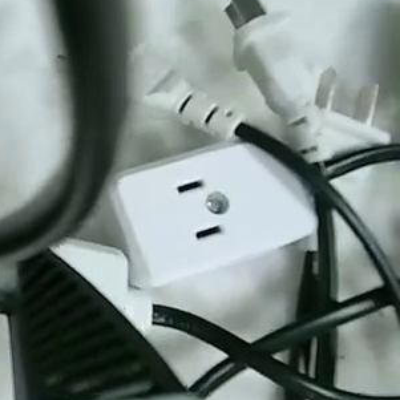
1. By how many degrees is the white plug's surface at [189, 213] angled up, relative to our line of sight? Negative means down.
14
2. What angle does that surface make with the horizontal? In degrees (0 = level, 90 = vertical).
3°
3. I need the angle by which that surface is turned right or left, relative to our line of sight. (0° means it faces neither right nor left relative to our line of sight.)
right by 21°
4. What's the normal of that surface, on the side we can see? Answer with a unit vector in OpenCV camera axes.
x=0.36, y=-0.25, z=-0.90
